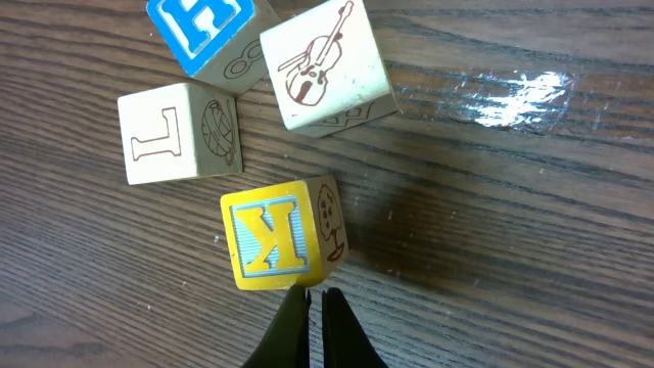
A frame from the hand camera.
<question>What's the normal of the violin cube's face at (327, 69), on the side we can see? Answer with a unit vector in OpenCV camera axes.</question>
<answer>x=-0.27, y=0.05, z=-0.96</answer>
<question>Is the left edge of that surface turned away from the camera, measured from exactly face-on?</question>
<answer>Yes.</answer>
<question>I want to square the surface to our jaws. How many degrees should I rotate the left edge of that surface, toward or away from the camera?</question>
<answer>Turn it 16 degrees toward the camera.</answer>
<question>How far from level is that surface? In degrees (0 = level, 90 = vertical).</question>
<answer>1 degree.</answer>
